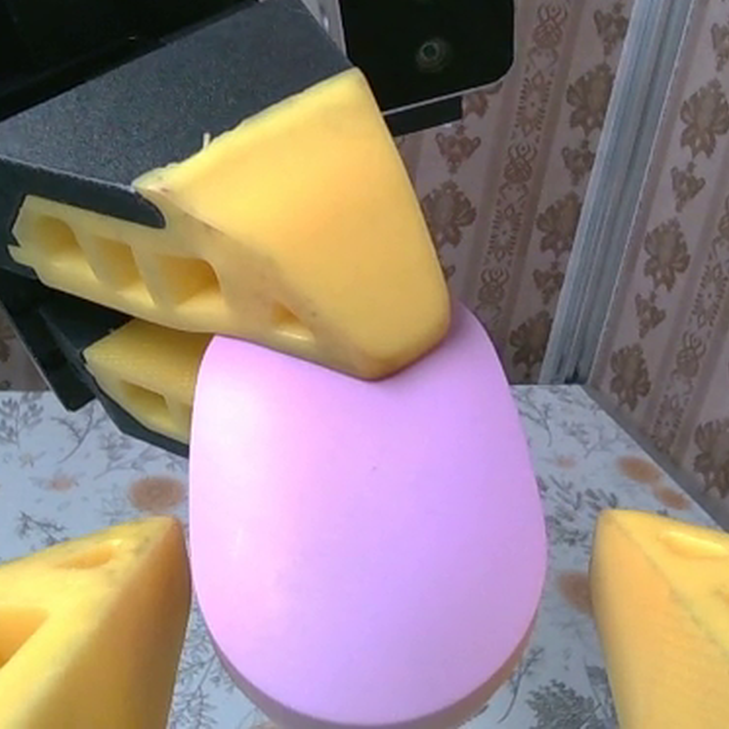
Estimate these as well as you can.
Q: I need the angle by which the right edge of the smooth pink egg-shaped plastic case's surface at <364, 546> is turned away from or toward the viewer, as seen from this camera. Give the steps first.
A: Normal (right, down, forward): x=0.04, y=-0.53, z=-0.85
Result: Away by 2 degrees
